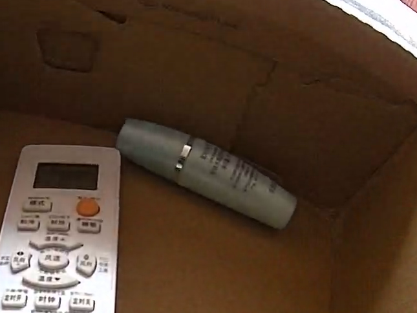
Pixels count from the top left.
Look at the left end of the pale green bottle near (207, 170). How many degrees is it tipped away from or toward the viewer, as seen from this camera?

2° away from the viewer.

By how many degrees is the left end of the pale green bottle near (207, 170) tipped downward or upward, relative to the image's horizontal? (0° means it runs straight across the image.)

26° upward.

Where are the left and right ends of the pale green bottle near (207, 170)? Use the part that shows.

(118, 133) and (291, 218)

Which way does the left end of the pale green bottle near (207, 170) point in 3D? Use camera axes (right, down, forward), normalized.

[-0.90, -0.43, 0.04]

